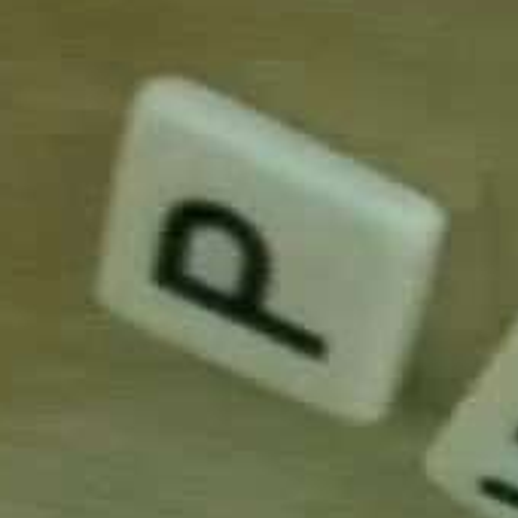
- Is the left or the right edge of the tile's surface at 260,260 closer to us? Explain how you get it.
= Normal (right, down, forward): (-0.51, 0.43, -0.75)
Result: The right edge.
